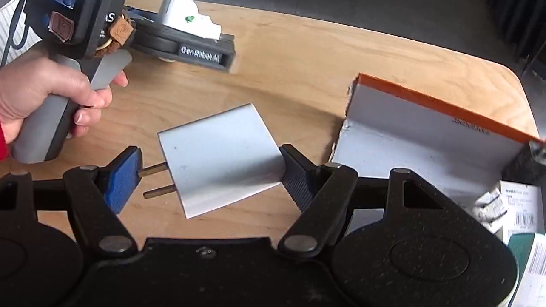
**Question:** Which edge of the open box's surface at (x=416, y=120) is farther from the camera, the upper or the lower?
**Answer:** The lower edge

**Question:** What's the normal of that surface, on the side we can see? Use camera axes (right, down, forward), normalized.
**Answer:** [-0.39, 0.68, -0.62]

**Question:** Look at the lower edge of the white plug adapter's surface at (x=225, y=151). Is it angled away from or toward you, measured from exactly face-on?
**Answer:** Toward me

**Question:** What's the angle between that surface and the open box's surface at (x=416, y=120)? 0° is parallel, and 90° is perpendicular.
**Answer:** 77 deg

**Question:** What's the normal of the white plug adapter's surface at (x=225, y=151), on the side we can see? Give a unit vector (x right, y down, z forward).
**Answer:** [0.13, -0.42, -0.90]

